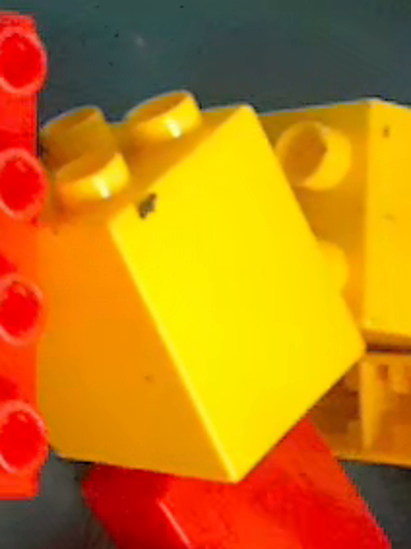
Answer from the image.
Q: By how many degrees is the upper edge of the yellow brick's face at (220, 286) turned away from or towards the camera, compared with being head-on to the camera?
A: 0°
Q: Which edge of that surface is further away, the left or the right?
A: right
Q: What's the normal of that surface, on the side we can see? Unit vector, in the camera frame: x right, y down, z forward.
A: [0.76, 0.00, -0.65]
